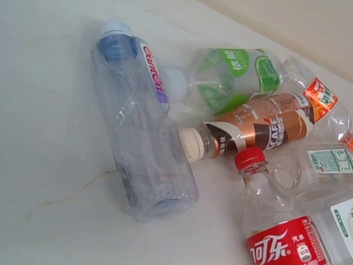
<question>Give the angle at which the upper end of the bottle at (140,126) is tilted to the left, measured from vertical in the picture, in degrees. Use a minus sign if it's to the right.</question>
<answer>18</answer>
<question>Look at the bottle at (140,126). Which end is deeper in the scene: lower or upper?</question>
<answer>upper</answer>
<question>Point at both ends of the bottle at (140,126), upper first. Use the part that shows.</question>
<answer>(107,22) and (169,215)</answer>
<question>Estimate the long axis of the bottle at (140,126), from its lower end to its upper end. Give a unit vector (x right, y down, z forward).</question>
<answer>[-0.29, -0.87, 0.41]</answer>
